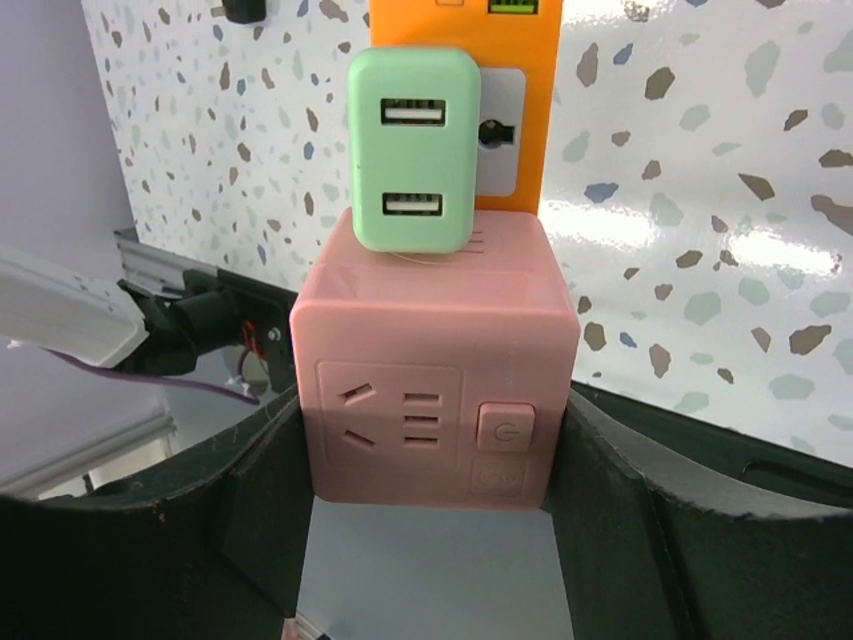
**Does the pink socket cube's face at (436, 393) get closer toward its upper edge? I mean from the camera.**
Yep.

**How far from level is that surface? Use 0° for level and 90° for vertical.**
35 degrees.

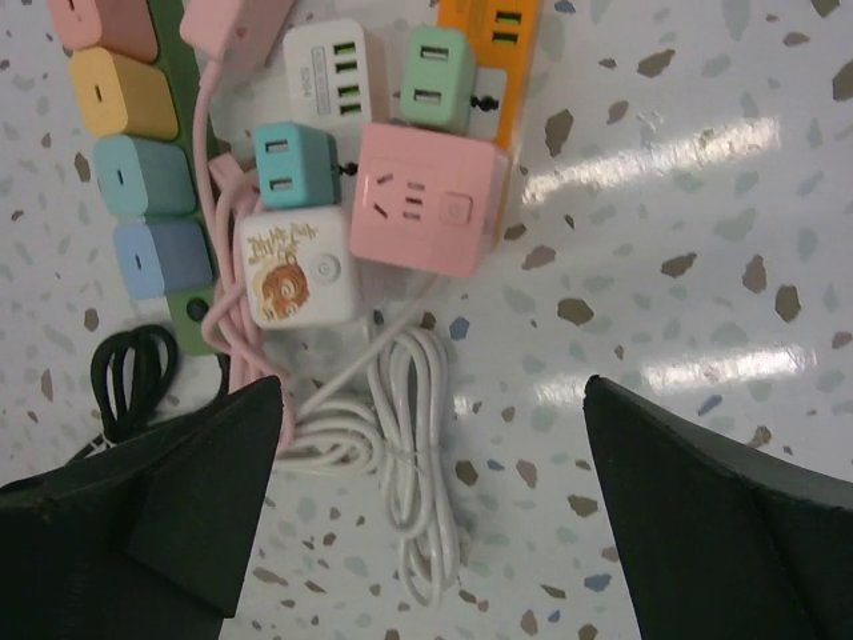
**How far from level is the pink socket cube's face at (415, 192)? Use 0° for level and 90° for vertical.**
3 degrees.

